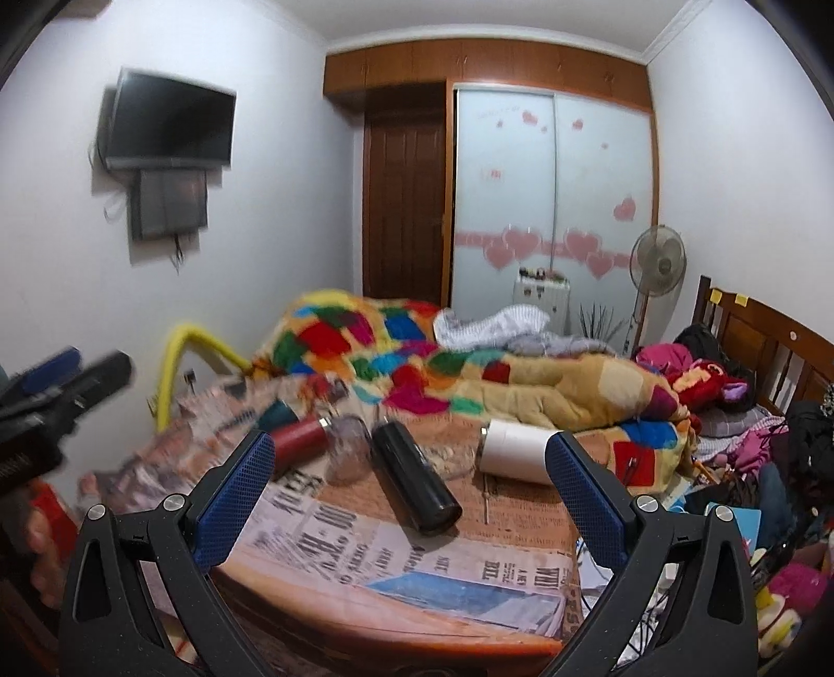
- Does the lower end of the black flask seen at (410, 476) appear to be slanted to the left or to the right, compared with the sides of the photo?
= Right
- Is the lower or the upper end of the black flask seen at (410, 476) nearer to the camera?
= Lower
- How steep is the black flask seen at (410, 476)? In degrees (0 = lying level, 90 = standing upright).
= 1°
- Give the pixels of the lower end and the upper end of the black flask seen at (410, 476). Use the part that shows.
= (446, 531) and (377, 421)
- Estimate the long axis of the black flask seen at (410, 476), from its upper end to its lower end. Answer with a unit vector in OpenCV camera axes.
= (0.43, 0.37, -0.82)
